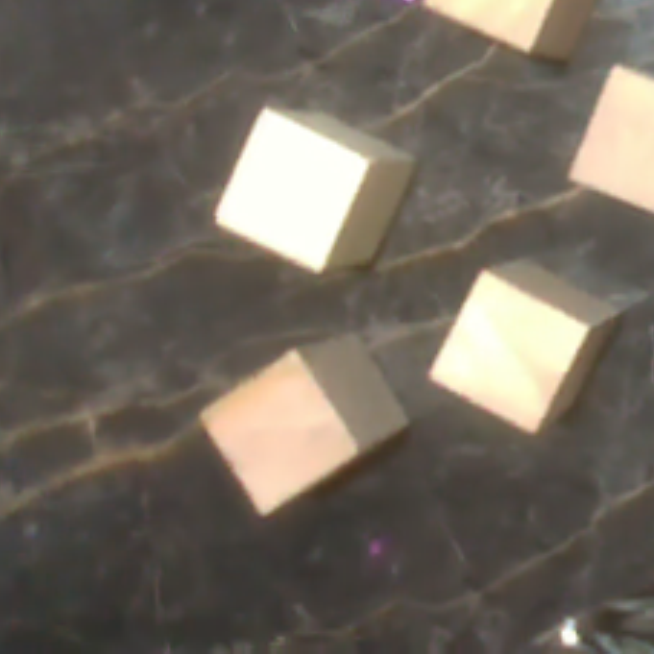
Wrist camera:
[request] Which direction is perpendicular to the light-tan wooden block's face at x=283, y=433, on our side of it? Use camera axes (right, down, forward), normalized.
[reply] x=-0.40, y=0.14, z=-0.91
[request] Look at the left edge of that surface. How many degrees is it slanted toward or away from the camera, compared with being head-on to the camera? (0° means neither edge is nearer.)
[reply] 25° away from the camera
